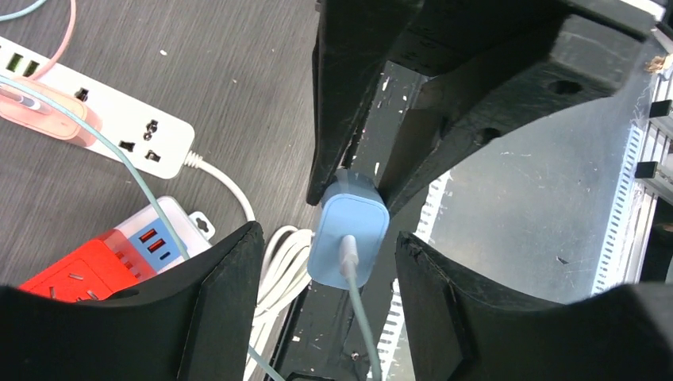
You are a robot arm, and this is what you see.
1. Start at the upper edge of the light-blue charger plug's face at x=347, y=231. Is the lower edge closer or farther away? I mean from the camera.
Farther away.
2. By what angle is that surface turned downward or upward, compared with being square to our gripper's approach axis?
37° upward.
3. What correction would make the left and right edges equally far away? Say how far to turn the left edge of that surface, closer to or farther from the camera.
Turn it 5° farther from the camera.
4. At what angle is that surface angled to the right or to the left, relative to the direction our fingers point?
3° to the right.
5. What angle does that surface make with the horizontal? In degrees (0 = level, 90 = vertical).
23°.
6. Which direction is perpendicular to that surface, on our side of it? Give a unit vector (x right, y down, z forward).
(0.05, 0.22, -0.97)
